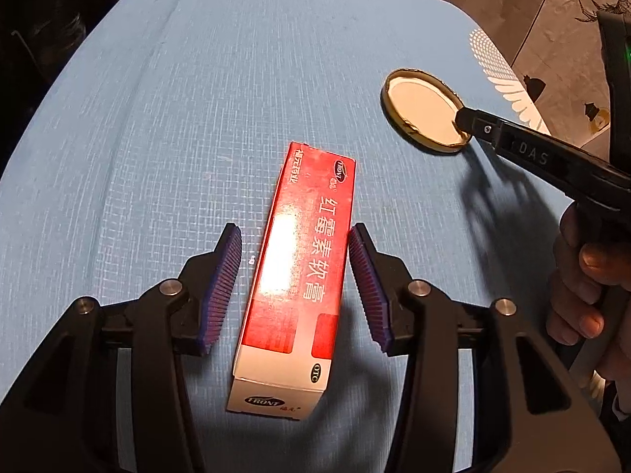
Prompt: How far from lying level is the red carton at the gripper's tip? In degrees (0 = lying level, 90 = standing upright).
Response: 5 degrees

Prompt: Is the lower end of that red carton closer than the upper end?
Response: yes

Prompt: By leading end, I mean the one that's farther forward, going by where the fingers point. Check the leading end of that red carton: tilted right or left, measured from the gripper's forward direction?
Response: right

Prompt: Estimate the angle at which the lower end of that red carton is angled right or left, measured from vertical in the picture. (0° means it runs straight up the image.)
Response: left by 10 degrees

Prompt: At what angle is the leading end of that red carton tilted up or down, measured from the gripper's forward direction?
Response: up by 33 degrees

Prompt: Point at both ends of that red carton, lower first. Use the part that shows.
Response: (273, 420) and (321, 146)

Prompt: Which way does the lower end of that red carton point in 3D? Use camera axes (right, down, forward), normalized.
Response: [-0.13, 0.89, -0.44]

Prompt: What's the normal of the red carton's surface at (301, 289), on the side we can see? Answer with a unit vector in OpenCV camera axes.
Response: [0.22, -0.41, -0.89]

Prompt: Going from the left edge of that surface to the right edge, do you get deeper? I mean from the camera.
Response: yes

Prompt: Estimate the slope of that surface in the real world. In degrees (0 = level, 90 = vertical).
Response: 6 degrees

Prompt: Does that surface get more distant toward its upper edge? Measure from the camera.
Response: yes

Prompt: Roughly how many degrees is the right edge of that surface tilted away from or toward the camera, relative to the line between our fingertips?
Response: away by 9 degrees

